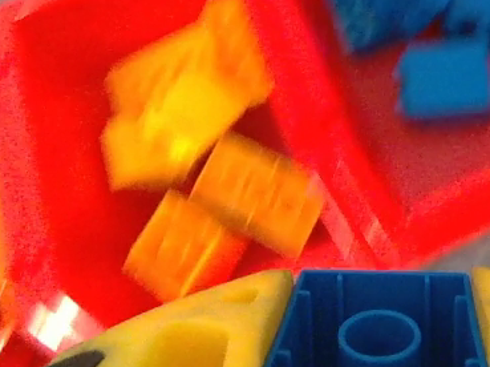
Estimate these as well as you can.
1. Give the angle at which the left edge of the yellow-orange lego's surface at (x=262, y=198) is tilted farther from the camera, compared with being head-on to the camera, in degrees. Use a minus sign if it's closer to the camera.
25
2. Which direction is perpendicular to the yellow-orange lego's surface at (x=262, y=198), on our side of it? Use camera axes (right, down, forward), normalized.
(-0.44, -0.15, -0.88)
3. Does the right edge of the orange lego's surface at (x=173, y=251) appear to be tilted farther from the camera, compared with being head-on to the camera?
no
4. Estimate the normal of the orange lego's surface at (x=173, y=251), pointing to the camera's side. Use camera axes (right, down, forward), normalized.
(-0.34, -0.14, -0.93)
